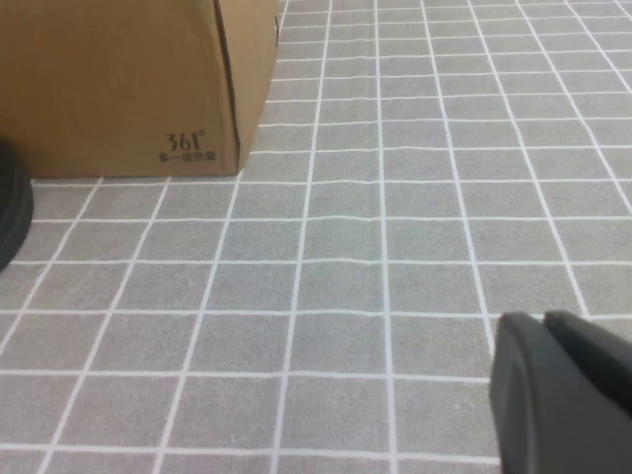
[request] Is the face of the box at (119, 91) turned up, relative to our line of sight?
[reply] no
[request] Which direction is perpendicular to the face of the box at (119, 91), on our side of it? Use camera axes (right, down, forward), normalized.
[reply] [-0.04, 0.68, -0.73]
